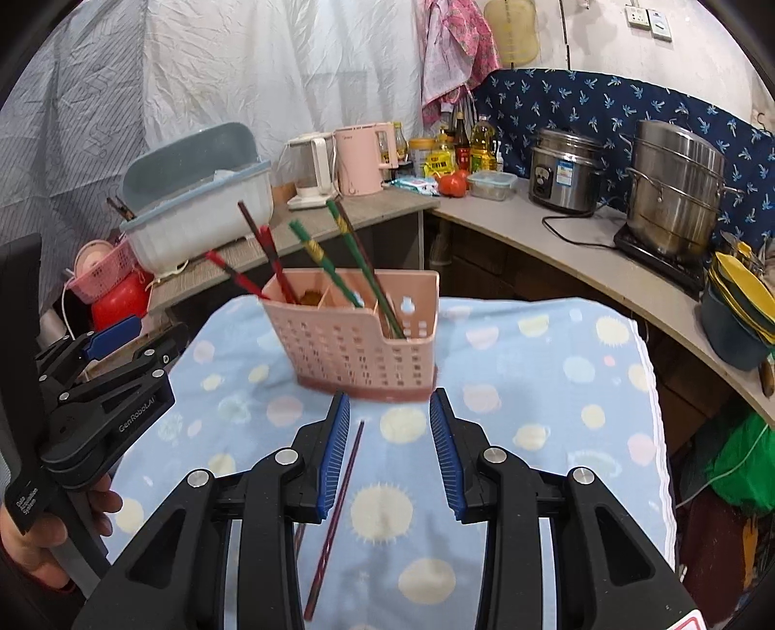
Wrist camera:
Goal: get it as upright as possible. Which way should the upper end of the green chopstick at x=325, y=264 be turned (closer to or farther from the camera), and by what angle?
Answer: Turn it 6 deg closer to the camera.
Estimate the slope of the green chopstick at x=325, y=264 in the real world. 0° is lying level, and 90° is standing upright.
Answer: 67 deg.
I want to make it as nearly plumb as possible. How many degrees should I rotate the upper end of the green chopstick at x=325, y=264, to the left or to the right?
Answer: Turn it 22 deg to the right.
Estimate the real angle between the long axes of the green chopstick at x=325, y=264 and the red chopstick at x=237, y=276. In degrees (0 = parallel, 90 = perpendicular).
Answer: 14 deg.
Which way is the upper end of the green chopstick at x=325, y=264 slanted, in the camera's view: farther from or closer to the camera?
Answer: Closer to the camera.
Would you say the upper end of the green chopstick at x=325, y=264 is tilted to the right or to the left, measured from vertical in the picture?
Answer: To the left.
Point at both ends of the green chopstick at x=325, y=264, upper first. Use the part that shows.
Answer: x=291, y=220 and x=360, y=309
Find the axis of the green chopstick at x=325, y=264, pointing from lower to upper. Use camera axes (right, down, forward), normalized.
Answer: [-0.48, -0.67, -0.57]
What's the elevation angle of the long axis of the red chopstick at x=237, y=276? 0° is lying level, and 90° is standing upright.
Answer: 64 deg.
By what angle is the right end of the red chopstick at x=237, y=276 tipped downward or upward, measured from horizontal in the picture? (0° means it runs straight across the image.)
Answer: 39 deg downward.
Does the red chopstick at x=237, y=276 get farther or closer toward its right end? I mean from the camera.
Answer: Farther.
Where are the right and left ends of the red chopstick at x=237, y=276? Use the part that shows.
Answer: x=268, y=300 and x=206, y=251
